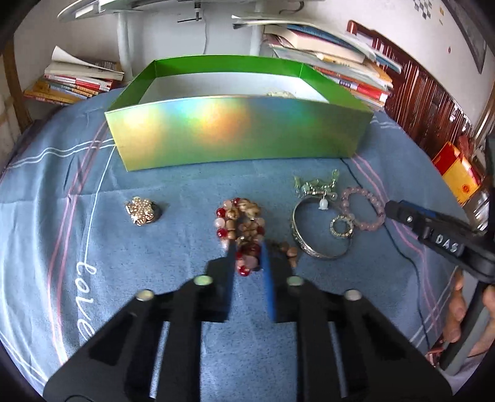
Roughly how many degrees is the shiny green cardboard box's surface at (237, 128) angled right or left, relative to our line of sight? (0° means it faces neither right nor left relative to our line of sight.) Right by 11 deg.
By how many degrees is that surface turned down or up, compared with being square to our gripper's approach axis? Down by 39 deg.
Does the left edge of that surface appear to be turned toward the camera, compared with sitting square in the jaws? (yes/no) Yes.
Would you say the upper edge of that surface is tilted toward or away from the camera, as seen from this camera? Toward.
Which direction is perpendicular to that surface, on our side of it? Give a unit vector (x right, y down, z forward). [0.20, 0.81, -0.55]
